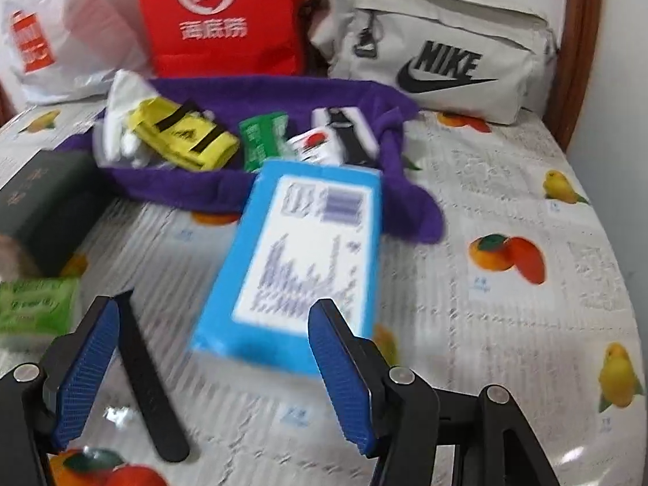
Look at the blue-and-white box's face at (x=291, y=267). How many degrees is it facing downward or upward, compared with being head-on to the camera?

Up by 36°

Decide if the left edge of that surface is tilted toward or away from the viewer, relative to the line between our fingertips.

Away

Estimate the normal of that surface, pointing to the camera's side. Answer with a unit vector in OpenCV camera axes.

(0.08, -0.64, -0.76)

